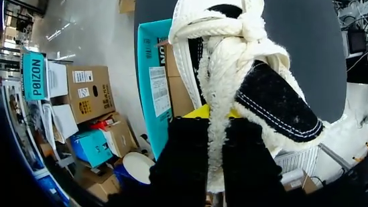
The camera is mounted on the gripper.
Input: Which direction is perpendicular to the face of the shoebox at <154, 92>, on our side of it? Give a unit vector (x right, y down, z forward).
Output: x=0.94, y=-0.03, z=-0.34
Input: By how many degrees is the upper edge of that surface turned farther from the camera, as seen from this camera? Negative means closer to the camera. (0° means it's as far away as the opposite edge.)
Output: 2
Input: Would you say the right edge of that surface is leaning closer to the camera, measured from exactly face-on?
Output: No.
